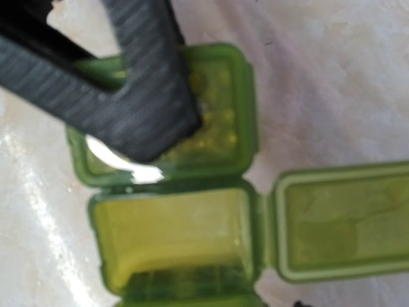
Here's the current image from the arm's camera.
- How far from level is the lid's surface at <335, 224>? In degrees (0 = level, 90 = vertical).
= 22 deg
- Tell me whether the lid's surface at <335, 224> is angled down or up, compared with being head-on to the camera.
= Down
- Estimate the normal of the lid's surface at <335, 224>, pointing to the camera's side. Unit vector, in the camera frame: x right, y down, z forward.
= [-0.11, 0.13, -0.99]
